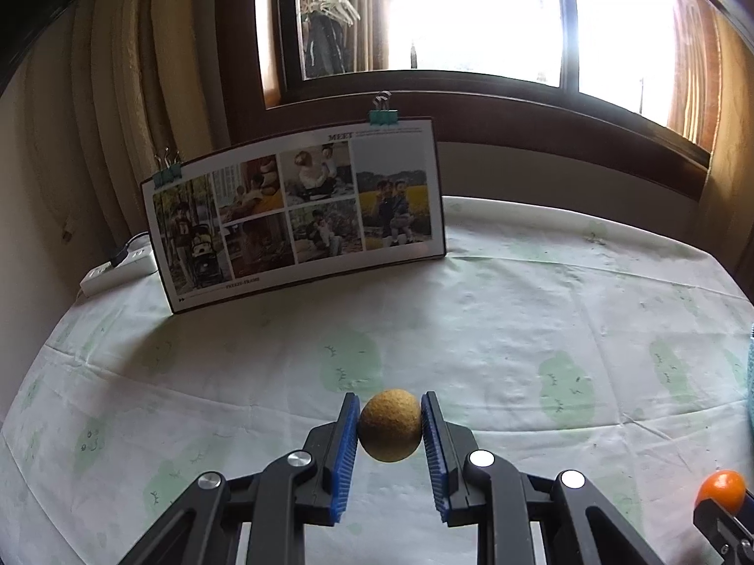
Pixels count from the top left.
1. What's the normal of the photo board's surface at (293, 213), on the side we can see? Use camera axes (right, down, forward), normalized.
[0.19, 0.29, -0.94]
